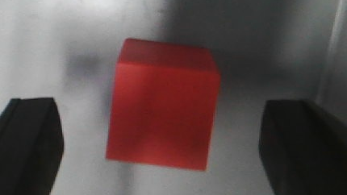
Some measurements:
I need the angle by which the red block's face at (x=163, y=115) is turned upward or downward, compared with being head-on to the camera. 23° downward
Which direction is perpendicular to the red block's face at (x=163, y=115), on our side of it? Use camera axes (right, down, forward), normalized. [0.00, 0.35, -0.94]
